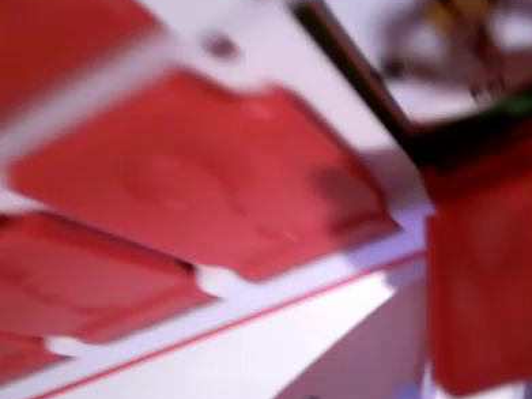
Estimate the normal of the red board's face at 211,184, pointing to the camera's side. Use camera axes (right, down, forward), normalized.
(0.06, 0.82, -0.57)

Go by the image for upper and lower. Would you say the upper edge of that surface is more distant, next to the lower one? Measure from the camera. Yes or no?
No.

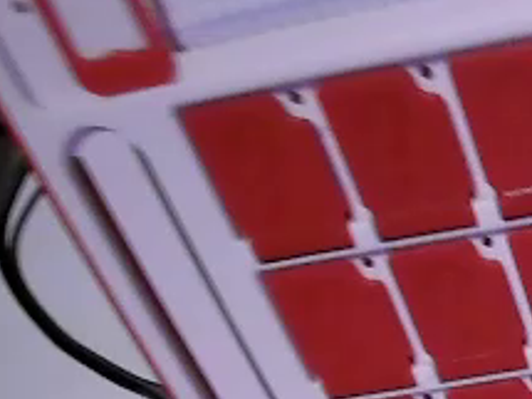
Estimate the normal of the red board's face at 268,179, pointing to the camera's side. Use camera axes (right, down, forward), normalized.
(-0.40, 0.29, -0.87)

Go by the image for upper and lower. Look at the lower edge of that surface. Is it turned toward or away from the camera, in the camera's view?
Away from the camera.

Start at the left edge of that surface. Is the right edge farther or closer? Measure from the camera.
Closer.

